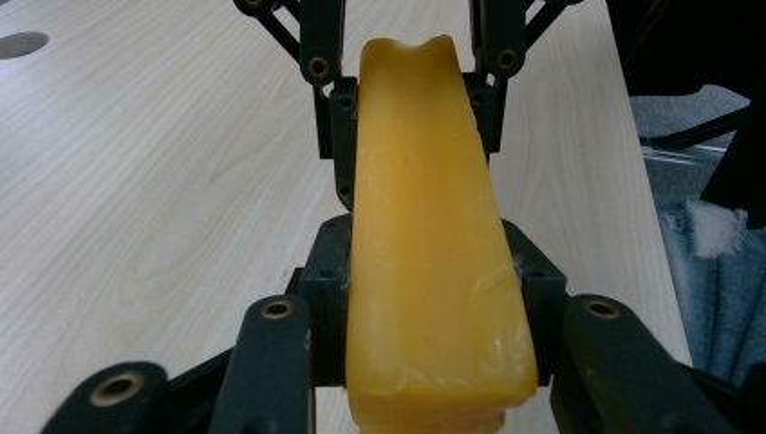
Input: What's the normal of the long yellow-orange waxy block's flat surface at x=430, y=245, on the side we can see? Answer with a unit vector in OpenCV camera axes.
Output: [-0.04, -0.55, -0.83]
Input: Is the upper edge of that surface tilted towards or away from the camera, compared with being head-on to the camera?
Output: Away from the camera
